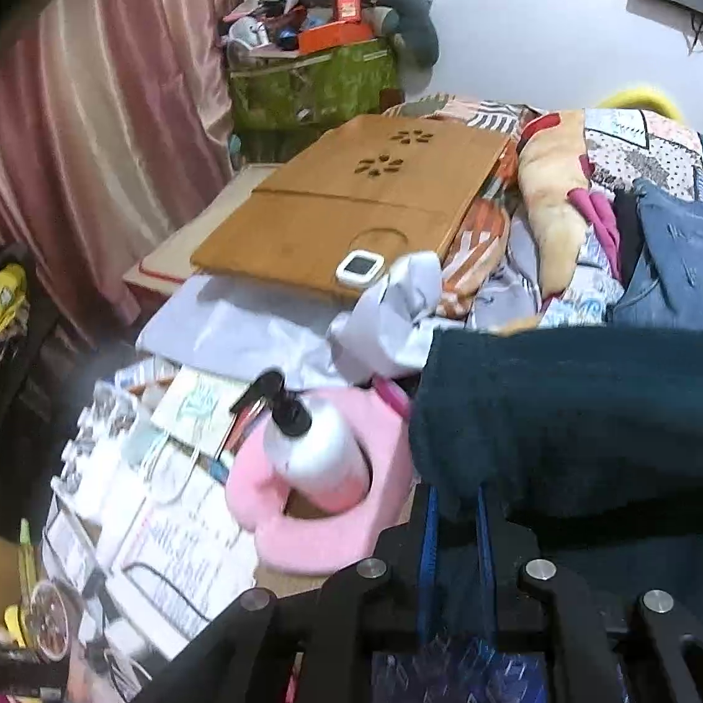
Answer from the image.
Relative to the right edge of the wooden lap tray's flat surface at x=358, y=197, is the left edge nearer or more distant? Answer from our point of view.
more distant
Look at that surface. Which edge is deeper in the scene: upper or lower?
upper
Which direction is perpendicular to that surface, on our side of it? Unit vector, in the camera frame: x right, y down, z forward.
[-0.16, -0.57, -0.80]
